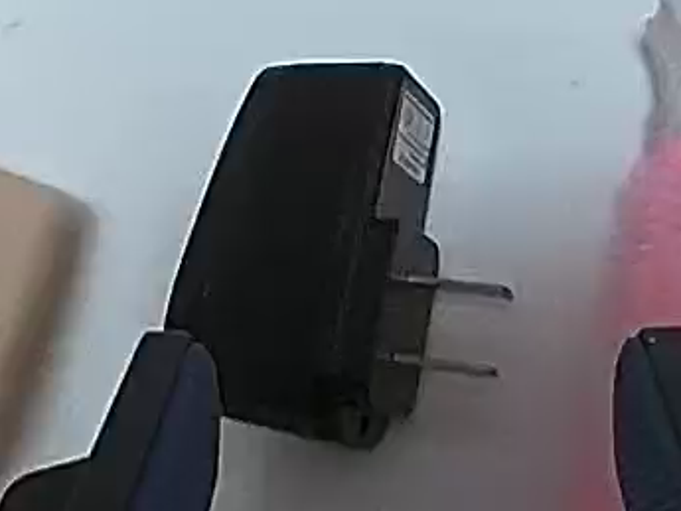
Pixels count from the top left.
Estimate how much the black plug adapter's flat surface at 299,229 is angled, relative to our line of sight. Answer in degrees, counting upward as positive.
17
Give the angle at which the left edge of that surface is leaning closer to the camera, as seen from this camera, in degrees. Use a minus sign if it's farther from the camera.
-25
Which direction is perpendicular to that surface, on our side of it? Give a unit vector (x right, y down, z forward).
(-0.38, -0.25, -0.89)
